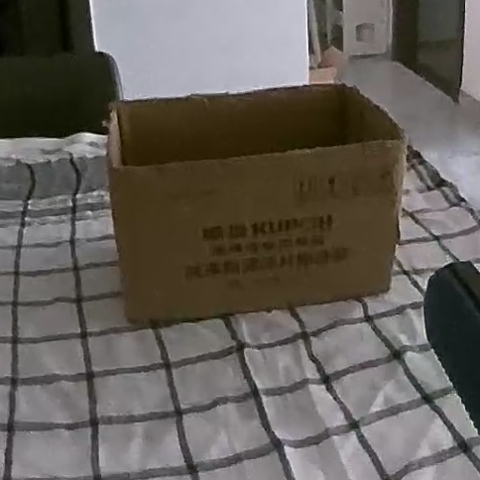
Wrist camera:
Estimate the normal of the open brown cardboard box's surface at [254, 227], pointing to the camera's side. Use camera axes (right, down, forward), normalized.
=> (0.14, 0.55, -0.82)
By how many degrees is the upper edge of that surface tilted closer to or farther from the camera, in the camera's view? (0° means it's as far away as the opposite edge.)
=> closer by 33°
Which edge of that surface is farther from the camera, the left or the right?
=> right
